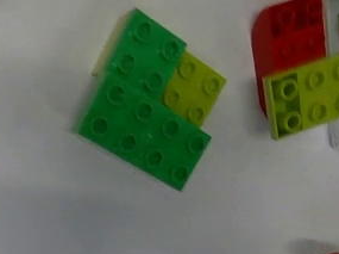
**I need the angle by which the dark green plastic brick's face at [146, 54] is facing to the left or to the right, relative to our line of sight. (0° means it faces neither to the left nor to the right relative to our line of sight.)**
22 degrees right

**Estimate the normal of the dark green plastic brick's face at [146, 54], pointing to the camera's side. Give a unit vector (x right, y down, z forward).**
x=0.42, y=0.01, z=-0.91

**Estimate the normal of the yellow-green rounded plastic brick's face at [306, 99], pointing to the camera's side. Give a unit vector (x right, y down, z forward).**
x=0.34, y=0.07, z=-0.94

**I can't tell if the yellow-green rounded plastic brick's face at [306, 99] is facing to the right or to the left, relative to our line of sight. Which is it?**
right

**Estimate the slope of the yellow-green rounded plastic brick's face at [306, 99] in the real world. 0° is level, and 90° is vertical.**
3 degrees

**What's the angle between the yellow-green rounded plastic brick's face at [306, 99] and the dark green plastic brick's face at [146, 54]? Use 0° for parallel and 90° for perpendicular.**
7 degrees

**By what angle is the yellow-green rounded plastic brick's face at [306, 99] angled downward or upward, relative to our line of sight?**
4 degrees down

